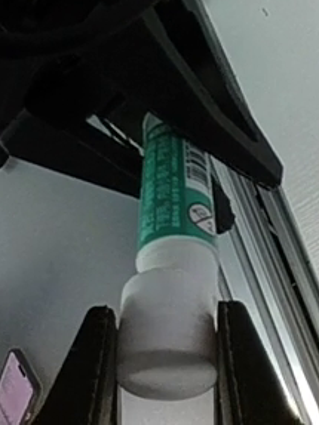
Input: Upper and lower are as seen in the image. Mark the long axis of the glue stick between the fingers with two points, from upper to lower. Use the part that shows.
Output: (179, 117) and (166, 400)
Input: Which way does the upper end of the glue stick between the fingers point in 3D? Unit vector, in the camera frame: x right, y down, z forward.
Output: (0.06, -0.63, 0.78)
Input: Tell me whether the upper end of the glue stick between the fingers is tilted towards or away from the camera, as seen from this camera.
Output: Away from the camera
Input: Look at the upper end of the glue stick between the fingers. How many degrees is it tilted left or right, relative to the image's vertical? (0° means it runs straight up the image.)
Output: 3° right
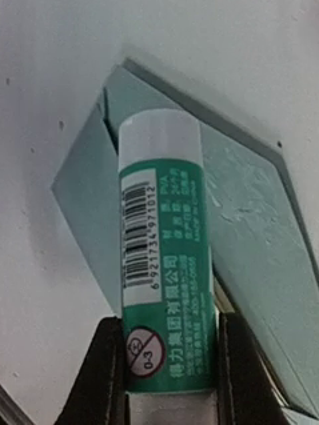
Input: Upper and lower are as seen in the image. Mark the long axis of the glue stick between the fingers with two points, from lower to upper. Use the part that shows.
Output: (169, 393) and (163, 110)
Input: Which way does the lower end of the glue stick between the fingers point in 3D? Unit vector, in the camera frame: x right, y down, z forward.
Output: (0.01, 0.98, -0.19)
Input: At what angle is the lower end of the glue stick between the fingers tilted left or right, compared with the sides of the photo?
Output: 1° right
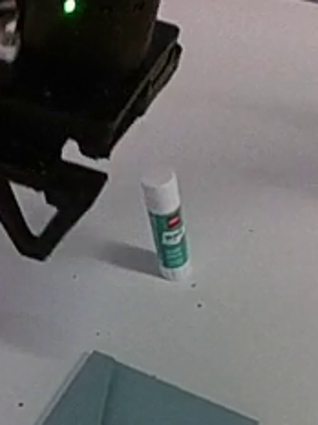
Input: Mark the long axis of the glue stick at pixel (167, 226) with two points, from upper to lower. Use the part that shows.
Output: (156, 171) and (178, 280)
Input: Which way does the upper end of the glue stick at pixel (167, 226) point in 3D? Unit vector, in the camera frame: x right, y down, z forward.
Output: (-0.18, -0.84, -0.52)
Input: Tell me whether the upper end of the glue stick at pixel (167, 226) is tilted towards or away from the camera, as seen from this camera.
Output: Towards the camera
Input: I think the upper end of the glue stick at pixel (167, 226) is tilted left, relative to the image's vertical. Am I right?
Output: Yes
